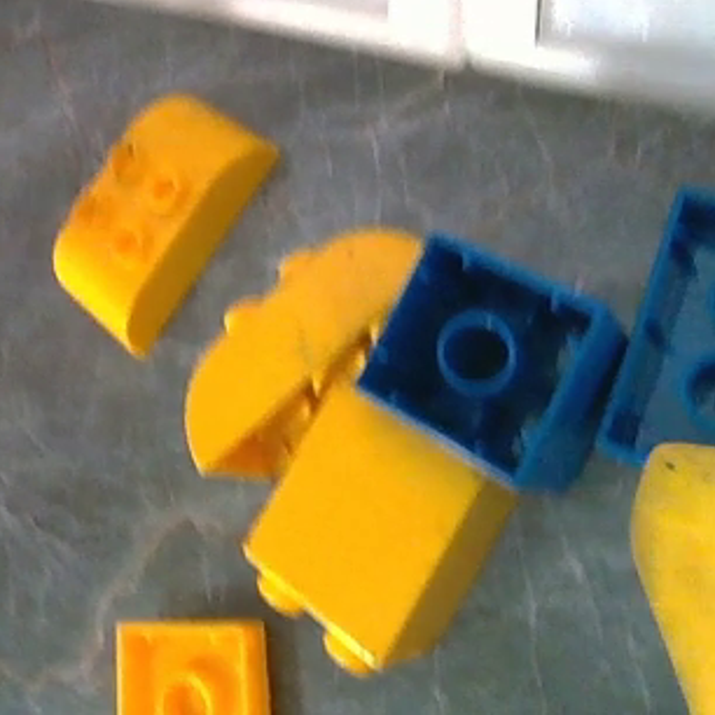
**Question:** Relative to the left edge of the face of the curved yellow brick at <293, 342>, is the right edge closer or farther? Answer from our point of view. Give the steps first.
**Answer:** Normal (right, down, forward): (-0.37, -0.14, -0.92)
Result: Closer

